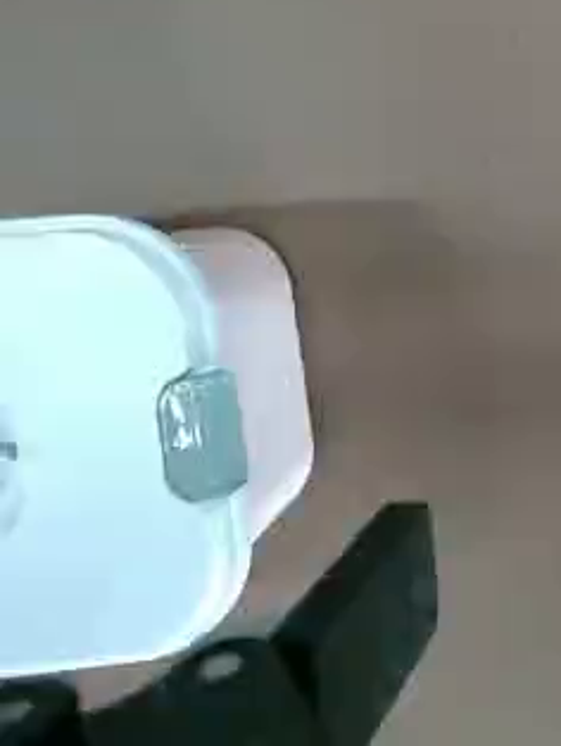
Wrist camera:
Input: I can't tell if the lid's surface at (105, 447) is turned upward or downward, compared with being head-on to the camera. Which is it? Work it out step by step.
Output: Normal (right, down, forward): x=-0.47, y=0.25, z=-0.84
Result: downward
